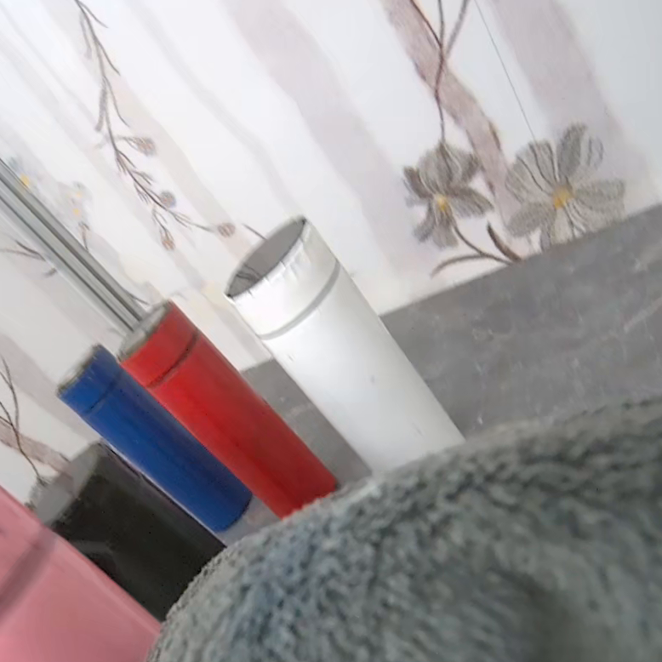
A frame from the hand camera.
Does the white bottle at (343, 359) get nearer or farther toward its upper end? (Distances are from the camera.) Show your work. Ends: upper (253, 250); lower (431, 467)
Axis, lower to upper (right, down, forward): (-0.61, -0.69, -0.38)
Result: Nearer.
